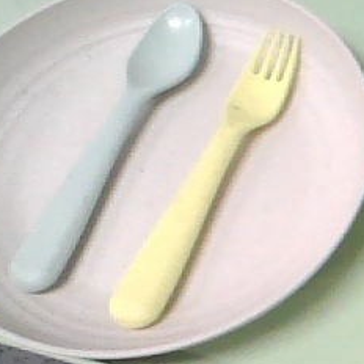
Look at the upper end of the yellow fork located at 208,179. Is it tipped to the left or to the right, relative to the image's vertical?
to the right
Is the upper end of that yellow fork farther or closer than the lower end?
farther
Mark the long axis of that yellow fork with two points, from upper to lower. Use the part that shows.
292,34 and 123,325
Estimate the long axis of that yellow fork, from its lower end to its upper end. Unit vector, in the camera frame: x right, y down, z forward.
x=0.46, y=-0.79, z=0.40
